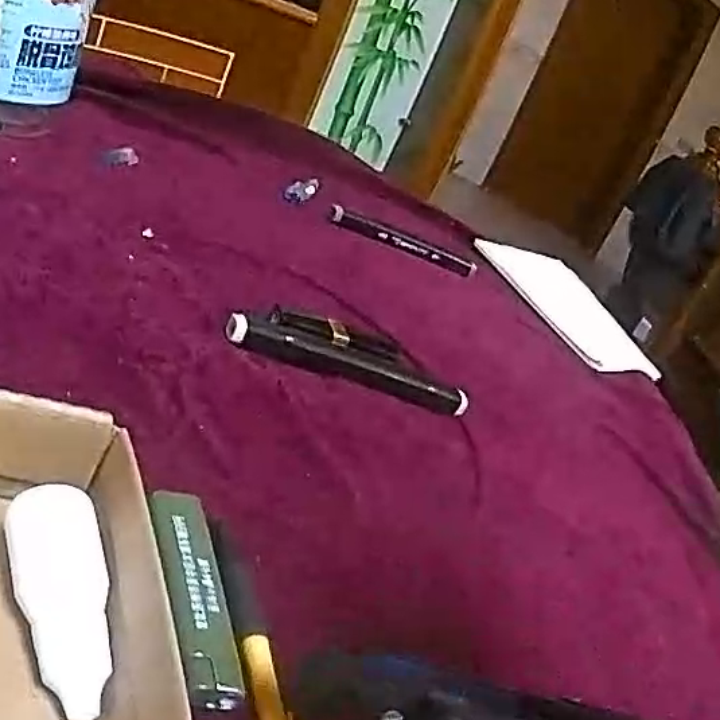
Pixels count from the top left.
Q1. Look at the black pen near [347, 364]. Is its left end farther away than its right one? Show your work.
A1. Ends: left [225, 327]; right [467, 406]
Axis, right to left (right, down, forward): [-0.82, -0.24, -0.51]
Result: No

